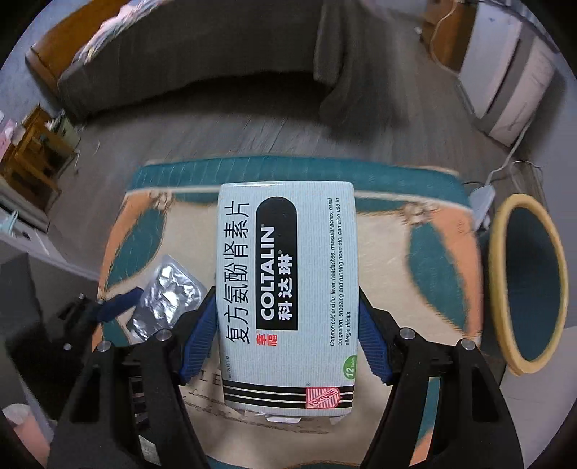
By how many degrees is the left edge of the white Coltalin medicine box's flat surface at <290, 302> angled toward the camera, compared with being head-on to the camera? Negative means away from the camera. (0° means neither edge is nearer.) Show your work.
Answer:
Normal (right, down, forward): [-0.07, -0.16, -0.99]
Result: -4
